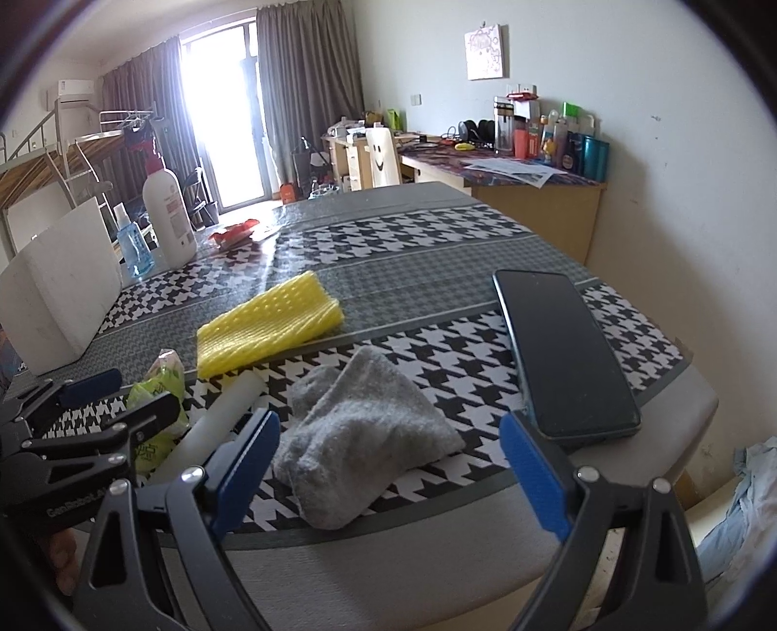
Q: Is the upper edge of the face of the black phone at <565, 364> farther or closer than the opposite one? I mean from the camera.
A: Farther.
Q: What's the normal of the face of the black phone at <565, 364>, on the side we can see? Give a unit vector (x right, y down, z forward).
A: (-0.06, -0.78, -0.62)
